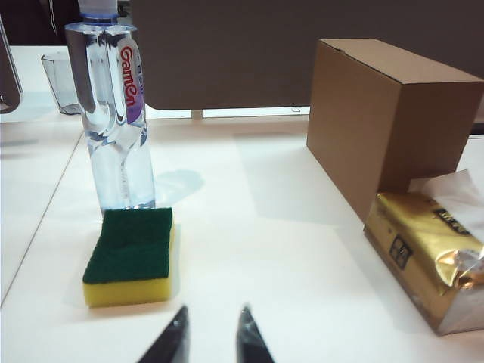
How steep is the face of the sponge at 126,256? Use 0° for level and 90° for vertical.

3 deg

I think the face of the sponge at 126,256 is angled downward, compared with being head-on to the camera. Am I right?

No

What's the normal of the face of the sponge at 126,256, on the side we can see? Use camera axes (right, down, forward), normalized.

(0.07, -0.88, -0.48)

